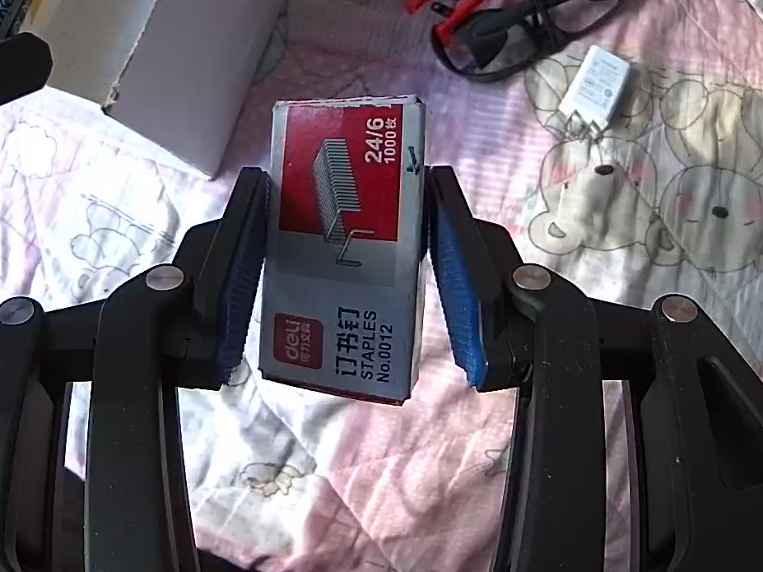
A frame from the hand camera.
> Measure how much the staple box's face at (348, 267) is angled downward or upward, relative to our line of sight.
down by 9 deg
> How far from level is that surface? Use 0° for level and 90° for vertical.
15 deg
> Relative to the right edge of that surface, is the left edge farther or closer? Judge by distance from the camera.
farther
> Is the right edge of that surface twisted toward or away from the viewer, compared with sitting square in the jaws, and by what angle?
toward by 20 deg
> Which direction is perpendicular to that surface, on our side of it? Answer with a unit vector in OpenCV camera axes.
[-0.26, 0.19, -0.95]
